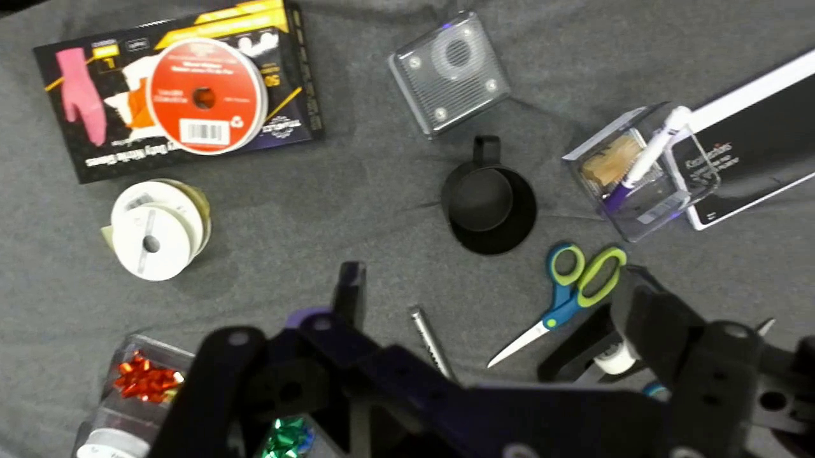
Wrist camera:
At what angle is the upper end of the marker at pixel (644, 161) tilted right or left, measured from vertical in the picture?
38 degrees right
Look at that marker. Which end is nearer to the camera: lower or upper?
the upper end
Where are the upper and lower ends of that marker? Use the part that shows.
(686, 107) and (606, 210)
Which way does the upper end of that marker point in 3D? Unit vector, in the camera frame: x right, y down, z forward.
(0.15, -0.60, -0.79)
